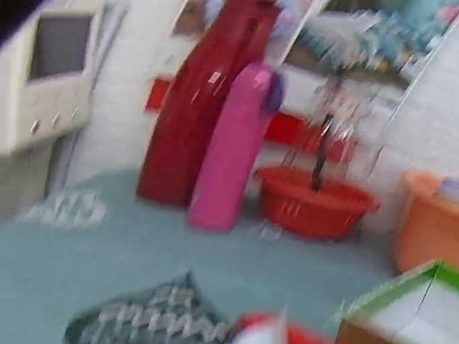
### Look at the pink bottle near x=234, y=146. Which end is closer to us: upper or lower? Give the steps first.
Ends: lower x=205, y=232; upper x=271, y=64
Axis, upper to lower (right, down, forward): x=-0.27, y=0.94, z=0.22
Result: upper

